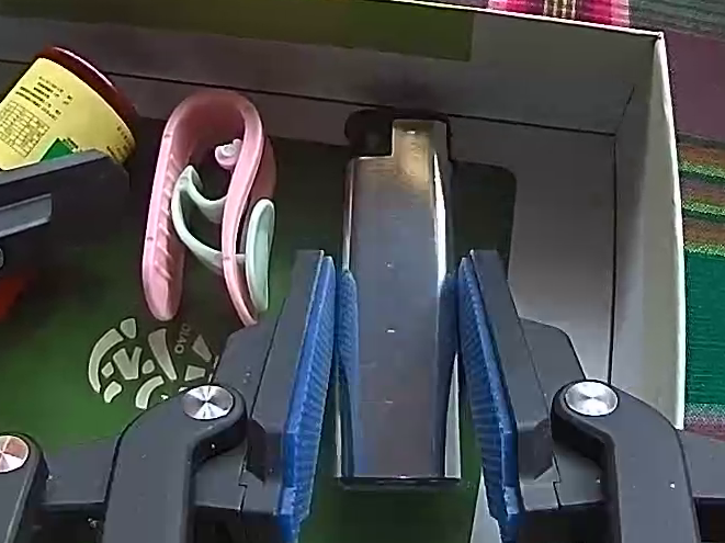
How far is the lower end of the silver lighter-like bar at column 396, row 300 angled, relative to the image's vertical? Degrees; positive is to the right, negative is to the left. 0
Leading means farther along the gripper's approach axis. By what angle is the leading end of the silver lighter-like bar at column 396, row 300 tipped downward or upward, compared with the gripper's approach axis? upward by 40°
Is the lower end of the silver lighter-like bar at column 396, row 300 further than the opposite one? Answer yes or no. no
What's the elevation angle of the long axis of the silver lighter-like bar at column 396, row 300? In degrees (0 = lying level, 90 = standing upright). 1°
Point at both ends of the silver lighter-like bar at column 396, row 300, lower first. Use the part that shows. column 394, row 488 and column 397, row 111
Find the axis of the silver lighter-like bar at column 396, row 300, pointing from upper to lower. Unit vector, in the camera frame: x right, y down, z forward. [-0.03, 0.93, -0.36]
